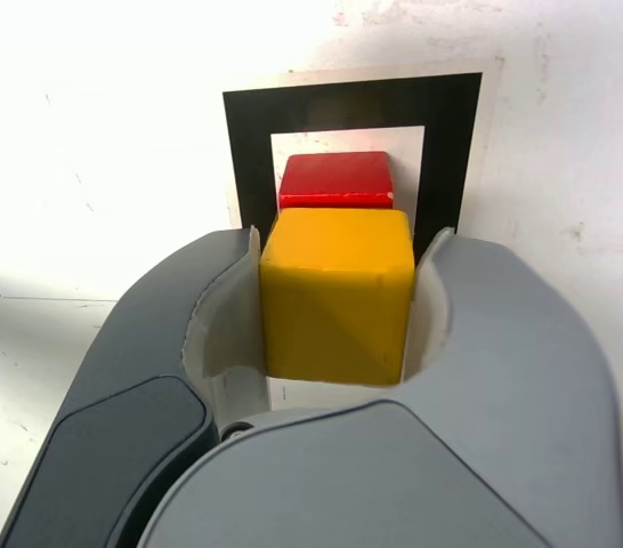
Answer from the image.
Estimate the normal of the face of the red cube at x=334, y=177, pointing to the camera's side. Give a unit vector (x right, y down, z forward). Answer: x=-0.05, y=-0.81, z=-0.58
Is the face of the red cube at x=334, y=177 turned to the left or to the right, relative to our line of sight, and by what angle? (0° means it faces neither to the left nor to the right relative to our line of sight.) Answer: left by 5 degrees
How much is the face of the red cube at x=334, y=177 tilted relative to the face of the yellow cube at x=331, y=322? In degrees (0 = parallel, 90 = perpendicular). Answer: 79 degrees
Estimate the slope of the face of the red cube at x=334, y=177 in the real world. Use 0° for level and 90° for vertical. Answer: 89 degrees
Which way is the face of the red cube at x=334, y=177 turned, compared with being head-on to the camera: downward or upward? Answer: up
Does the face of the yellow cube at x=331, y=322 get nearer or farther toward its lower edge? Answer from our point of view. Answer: farther
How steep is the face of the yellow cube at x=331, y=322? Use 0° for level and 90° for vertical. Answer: 11 degrees
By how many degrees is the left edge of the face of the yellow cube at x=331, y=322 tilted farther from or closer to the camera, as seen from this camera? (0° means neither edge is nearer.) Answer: farther by 6 degrees
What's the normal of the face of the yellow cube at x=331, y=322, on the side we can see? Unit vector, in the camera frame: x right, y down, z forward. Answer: x=-0.13, y=0.42, z=-0.90
